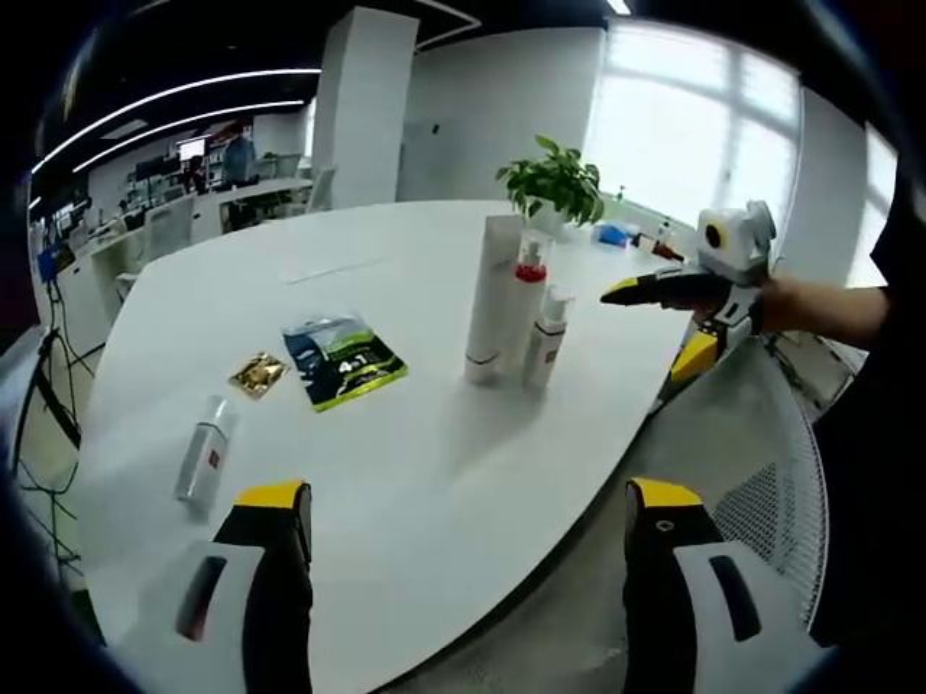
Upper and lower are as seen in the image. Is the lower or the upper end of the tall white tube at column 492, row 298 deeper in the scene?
lower
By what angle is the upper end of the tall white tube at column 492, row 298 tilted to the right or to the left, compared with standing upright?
left by 1 degree
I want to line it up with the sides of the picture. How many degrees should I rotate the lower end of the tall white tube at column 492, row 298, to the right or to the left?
turn it right by 9 degrees
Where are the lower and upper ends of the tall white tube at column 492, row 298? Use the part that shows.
column 478, row 383 and column 505, row 214
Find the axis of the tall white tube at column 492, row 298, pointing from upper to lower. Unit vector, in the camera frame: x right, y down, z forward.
[-0.09, 0.81, 0.58]
